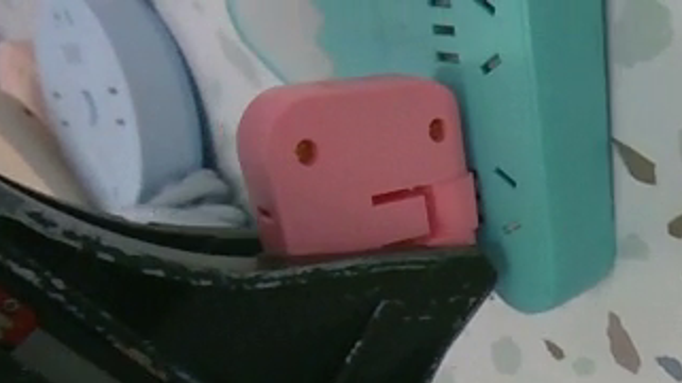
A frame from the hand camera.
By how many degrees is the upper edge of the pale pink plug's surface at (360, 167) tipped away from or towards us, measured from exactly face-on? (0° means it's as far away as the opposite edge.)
5° towards.
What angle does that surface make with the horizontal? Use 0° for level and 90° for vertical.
83°.
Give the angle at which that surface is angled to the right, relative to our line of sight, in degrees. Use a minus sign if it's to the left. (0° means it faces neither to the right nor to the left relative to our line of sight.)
24
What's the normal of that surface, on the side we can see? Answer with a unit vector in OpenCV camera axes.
x=0.39, y=0.10, z=-0.92
